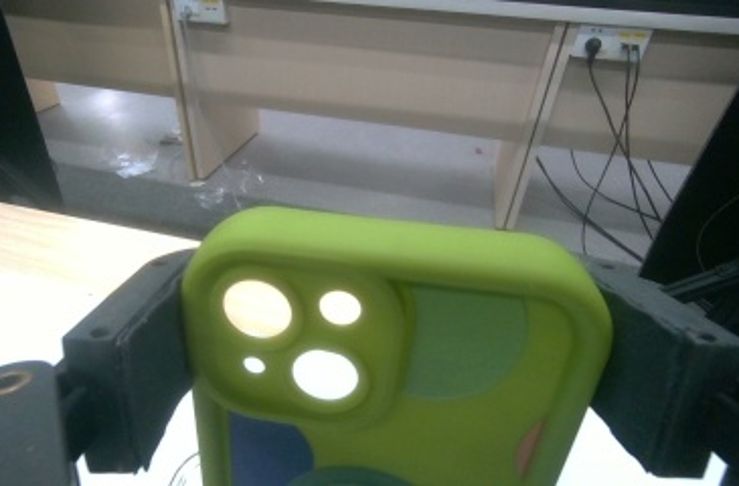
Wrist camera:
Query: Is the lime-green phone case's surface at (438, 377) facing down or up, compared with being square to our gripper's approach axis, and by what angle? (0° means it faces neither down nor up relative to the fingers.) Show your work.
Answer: Normal (right, down, forward): (-0.02, 0.32, -0.95)
Fingers: (-0.08, -0.31, 0.95)
Result: 1° down.
